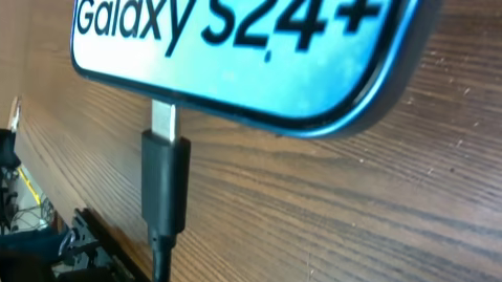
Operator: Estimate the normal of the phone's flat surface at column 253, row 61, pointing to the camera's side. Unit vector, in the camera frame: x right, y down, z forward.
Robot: (-0.56, -0.02, -0.83)
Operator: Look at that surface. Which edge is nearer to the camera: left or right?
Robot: Right
